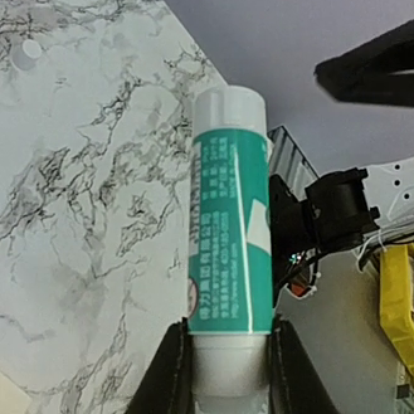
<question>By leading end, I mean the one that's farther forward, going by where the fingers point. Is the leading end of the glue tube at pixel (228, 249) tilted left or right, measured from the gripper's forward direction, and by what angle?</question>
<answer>0°</answer>
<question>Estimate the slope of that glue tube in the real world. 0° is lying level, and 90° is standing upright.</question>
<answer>6°</answer>
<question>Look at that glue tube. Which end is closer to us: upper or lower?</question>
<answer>Lower</answer>
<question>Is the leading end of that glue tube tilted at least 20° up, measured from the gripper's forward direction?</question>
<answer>Yes</answer>
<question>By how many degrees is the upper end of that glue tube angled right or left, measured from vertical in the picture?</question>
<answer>Left by 1°</answer>
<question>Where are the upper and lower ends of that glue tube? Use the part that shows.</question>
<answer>(226, 87) and (230, 411)</answer>
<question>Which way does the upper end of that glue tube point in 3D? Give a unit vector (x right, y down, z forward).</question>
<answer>[0.01, -0.95, 0.31]</answer>
